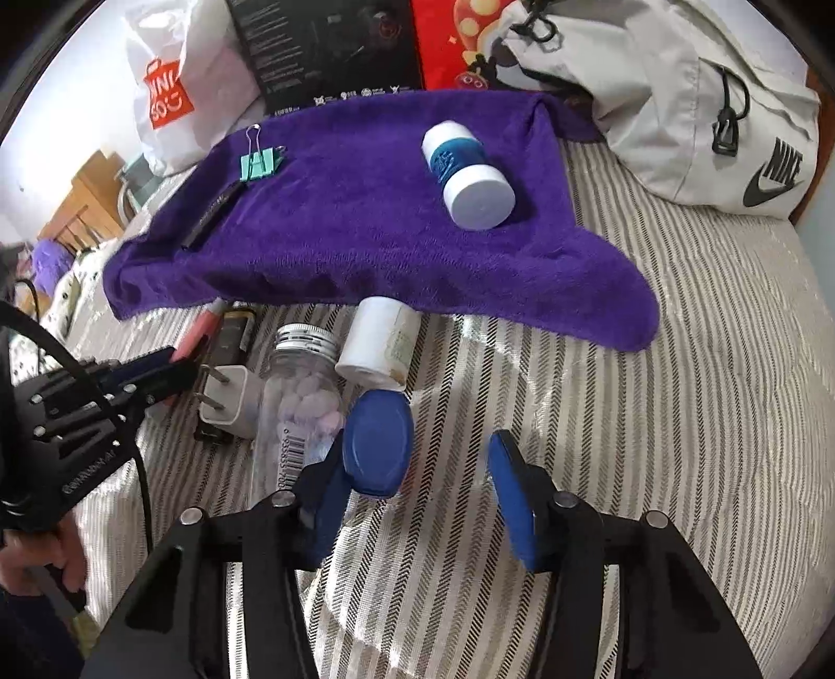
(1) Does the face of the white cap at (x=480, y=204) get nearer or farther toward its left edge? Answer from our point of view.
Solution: Nearer.
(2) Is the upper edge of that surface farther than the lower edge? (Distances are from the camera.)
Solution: No.
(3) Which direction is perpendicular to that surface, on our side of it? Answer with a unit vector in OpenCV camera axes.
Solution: (0.15, 0.85, -0.51)
